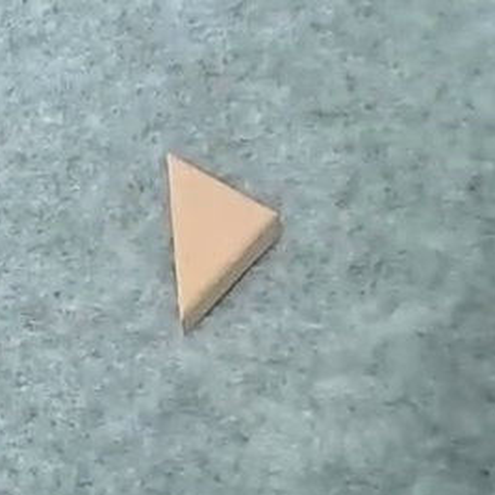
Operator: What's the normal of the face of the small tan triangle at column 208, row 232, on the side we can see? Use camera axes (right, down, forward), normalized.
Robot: (-0.15, -0.54, -0.83)
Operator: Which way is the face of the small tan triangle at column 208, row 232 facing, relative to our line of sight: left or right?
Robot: Left.
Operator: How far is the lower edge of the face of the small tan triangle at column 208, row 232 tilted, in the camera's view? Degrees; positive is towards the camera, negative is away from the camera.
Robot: 35
